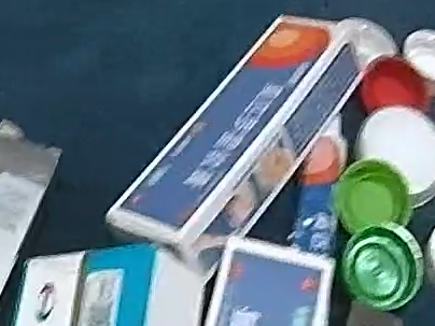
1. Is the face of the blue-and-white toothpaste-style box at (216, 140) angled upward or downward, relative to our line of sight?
Up
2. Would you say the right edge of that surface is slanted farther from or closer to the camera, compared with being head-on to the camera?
Closer
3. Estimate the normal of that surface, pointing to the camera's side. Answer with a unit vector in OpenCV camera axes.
[-0.31, -0.72, -0.62]
